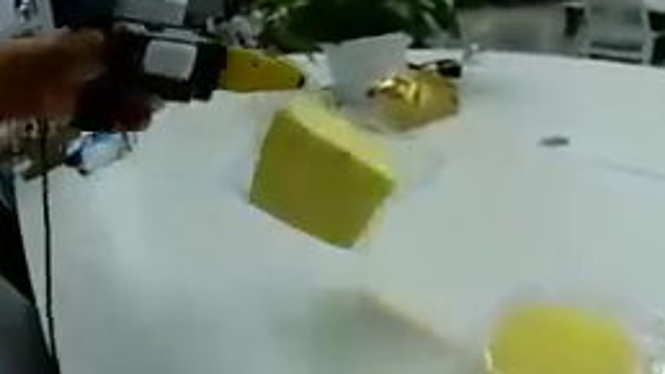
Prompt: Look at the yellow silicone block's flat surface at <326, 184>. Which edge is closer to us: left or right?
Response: The right edge.

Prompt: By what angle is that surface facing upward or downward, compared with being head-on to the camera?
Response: Downward by 12 degrees.

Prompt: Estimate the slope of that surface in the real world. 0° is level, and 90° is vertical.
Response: 78 degrees.

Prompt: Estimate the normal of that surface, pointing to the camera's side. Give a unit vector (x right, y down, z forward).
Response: [-0.38, 0.19, -0.91]

